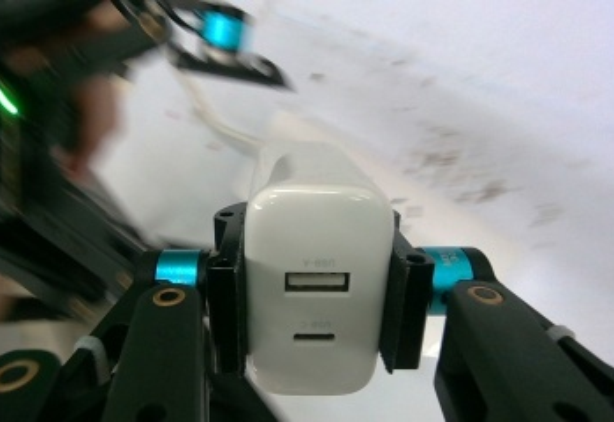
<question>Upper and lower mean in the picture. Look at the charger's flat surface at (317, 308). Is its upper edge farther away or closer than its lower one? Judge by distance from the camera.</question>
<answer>Closer</answer>
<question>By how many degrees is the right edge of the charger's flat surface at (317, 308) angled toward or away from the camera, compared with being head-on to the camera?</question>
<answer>7° away from the camera</answer>
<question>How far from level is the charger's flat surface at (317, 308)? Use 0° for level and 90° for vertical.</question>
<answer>44°</answer>
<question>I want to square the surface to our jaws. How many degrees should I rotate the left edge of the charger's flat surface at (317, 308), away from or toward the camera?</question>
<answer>Turn it 2° toward the camera</answer>
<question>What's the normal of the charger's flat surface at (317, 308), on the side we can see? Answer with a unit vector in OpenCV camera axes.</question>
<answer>[0.08, 0.30, -0.95]</answer>
